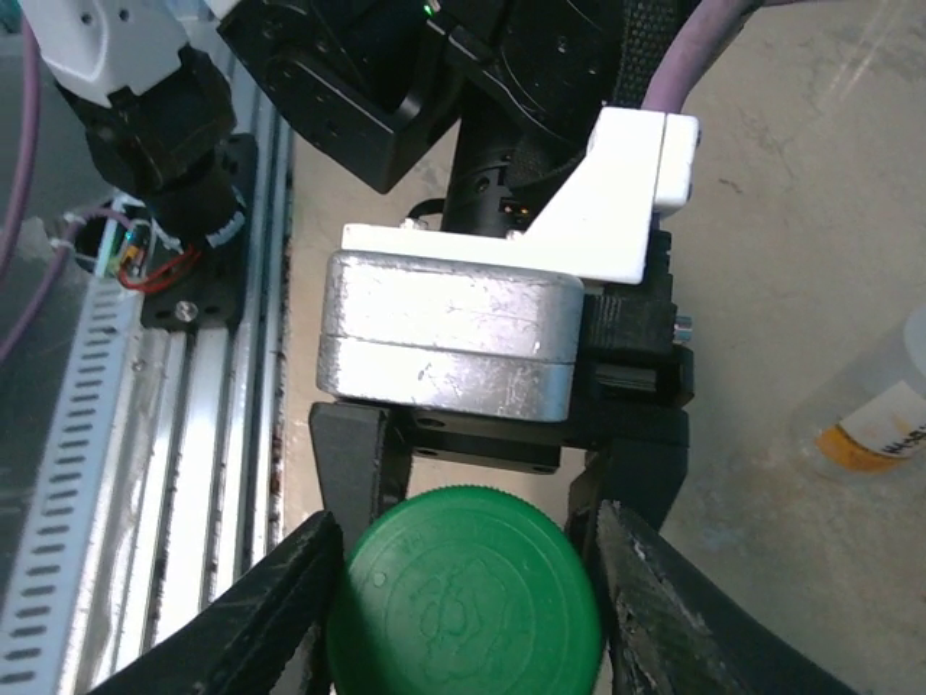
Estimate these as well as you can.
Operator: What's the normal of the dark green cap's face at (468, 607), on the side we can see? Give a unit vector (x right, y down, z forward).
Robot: x=-0.03, y=-0.43, z=-0.90
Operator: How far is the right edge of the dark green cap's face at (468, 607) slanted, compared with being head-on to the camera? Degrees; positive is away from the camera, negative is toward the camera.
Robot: -1
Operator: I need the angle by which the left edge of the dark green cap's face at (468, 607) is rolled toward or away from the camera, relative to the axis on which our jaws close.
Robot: 0 deg
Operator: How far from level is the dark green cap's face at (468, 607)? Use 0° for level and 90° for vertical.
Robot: 5 deg
